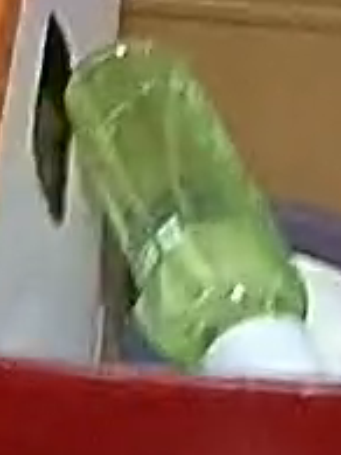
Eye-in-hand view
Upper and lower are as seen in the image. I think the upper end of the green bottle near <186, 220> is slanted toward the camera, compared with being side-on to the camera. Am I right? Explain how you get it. Ends: upper <104, 49>; lower <270, 390>
Axis, lower to upper (right, down, forward): [-0.32, -0.68, 0.65]
Result: No.
